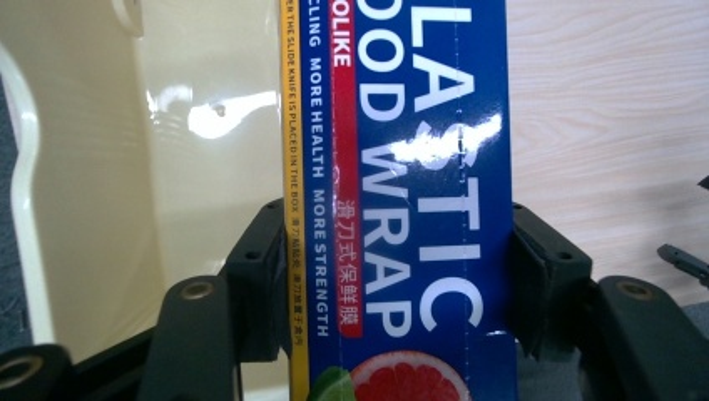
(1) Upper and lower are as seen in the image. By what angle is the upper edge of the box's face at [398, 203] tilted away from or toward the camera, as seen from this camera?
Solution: Away by 2°.
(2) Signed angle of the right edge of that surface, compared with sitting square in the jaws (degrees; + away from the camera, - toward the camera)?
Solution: 4
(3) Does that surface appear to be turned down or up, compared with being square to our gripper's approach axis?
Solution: Up.
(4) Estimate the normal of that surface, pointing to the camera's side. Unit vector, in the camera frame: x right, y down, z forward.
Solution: x=0.06, y=-0.03, z=-1.00
